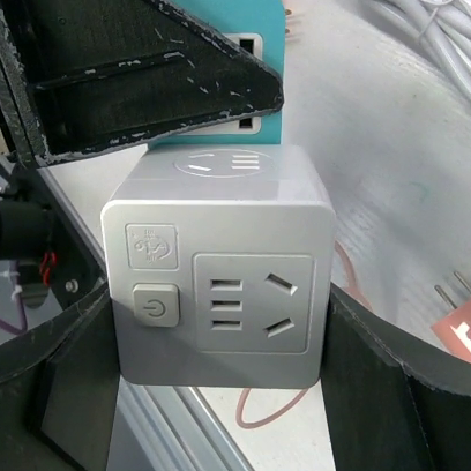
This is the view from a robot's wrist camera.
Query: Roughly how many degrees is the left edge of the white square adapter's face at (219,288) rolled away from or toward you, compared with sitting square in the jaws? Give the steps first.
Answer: Normal (right, down, forward): (-0.04, 0.35, -0.94)
Line between the fingertips: (1.00, 0.00, 0.02)
Result: Away by 4°
